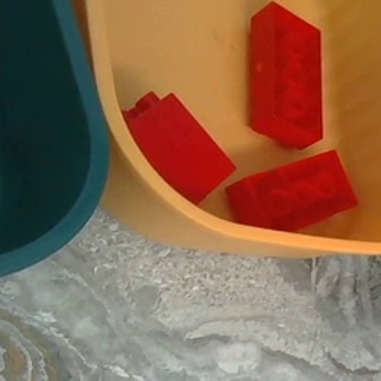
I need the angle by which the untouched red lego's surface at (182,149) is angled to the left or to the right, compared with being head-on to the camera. 26° right
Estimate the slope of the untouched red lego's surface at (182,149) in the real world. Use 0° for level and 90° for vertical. 3°
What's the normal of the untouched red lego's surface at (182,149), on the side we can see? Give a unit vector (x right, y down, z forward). [0.41, -0.31, -0.86]
